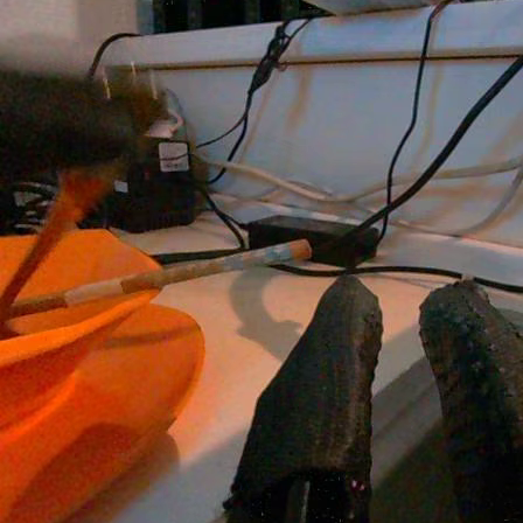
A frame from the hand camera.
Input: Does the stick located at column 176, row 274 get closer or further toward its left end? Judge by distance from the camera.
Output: Further
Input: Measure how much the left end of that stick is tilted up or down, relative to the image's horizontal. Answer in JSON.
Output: {"direction": "down", "degrees": 12}
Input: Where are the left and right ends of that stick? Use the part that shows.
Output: column 8, row 309 and column 310, row 246
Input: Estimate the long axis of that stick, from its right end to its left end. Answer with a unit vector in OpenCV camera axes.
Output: (-0.96, 0.21, 0.18)
